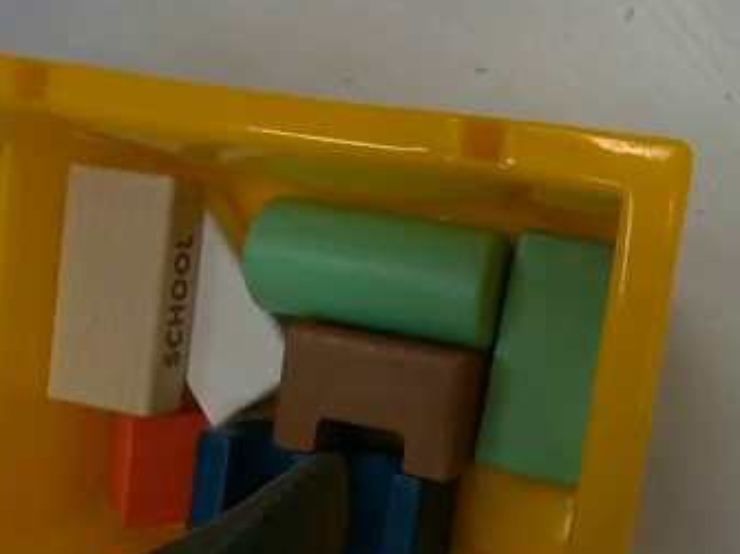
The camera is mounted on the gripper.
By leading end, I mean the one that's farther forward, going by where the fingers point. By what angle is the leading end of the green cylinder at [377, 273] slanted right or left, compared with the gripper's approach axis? Left by 75 degrees.
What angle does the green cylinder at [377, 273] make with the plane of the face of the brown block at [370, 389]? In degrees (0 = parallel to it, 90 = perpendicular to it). 0 degrees.
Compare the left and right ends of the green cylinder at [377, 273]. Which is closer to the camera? The right end.
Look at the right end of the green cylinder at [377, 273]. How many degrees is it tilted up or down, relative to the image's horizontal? Down by 9 degrees.
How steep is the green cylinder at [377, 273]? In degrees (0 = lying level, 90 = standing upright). 3 degrees.
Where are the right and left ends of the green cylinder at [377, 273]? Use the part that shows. [503, 292] and [243, 252]
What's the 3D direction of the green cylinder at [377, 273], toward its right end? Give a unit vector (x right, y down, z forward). x=0.89, y=0.14, z=-0.43
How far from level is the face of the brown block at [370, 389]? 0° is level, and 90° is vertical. 5 degrees.
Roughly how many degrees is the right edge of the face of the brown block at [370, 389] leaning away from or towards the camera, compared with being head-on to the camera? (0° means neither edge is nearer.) Towards the camera by 26 degrees.
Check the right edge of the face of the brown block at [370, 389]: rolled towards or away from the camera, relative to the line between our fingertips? Towards the camera.
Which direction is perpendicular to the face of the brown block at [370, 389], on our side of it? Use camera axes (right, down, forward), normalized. x=-0.44, y=0.02, z=-0.90
